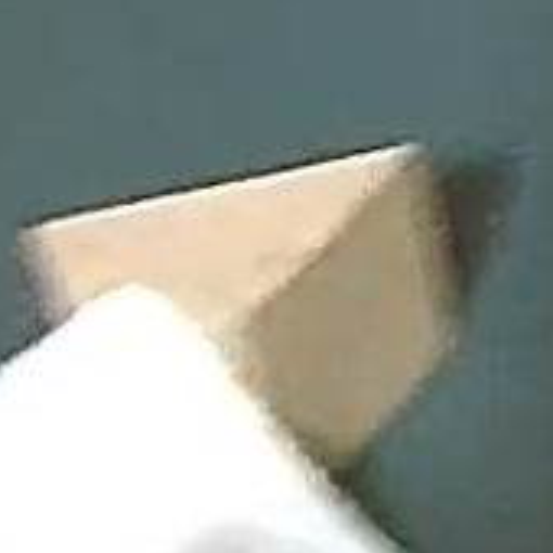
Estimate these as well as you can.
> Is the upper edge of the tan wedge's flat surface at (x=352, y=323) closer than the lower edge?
yes
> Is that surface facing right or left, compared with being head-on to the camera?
right
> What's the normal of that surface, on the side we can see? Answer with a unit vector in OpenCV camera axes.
[0.72, 0.40, -0.57]
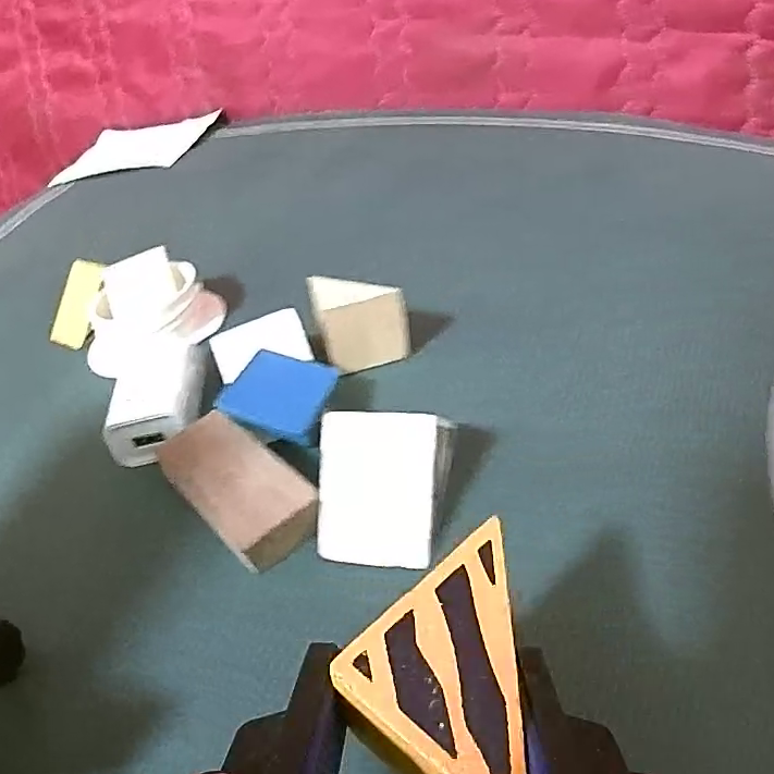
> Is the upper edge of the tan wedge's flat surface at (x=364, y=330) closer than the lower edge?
yes
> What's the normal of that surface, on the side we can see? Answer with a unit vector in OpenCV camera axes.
[0.28, 0.55, -0.79]
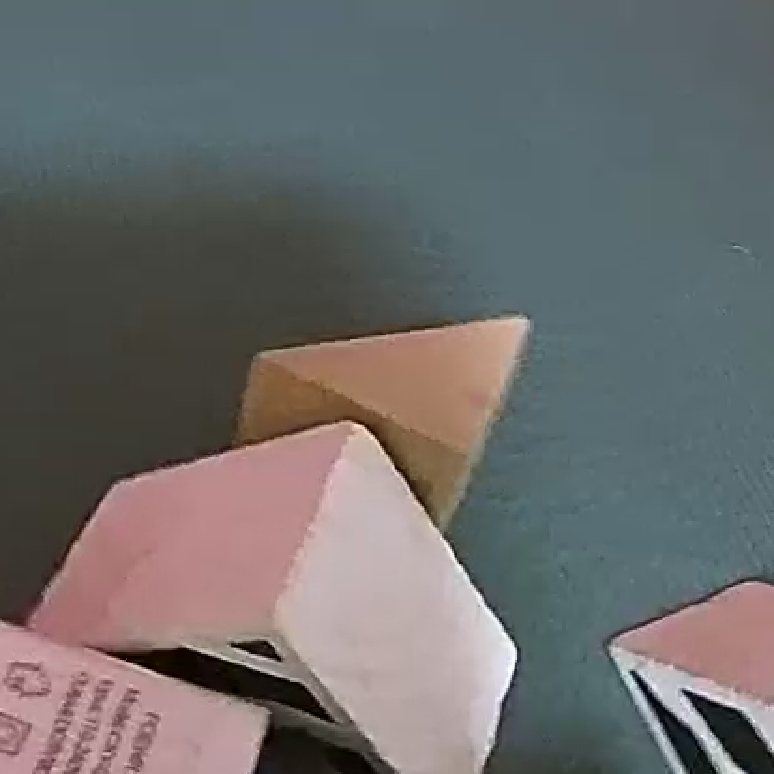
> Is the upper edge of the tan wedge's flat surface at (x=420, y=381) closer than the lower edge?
no
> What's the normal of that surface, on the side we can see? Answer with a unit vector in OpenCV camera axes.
[0.21, -0.62, -0.75]
